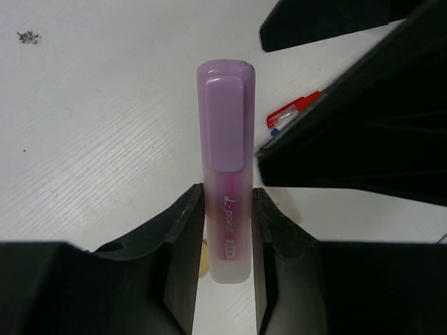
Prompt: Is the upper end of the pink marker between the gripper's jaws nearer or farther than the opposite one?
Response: Nearer.

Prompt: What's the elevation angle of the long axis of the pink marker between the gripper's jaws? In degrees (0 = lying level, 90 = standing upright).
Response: 33°.

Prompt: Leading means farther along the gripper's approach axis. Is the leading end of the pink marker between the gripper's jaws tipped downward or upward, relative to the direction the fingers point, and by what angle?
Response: Upward by 68°.

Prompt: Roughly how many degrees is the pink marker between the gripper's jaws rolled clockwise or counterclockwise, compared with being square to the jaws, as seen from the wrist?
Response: 0°.

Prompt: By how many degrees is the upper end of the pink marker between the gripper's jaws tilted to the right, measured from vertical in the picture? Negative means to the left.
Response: -1

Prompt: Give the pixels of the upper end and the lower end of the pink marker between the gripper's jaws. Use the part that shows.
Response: (x=226, y=59) and (x=229, y=283)

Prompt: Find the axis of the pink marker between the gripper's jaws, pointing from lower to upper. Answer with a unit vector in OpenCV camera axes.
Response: x=-0.02, y=-0.87, z=-0.50

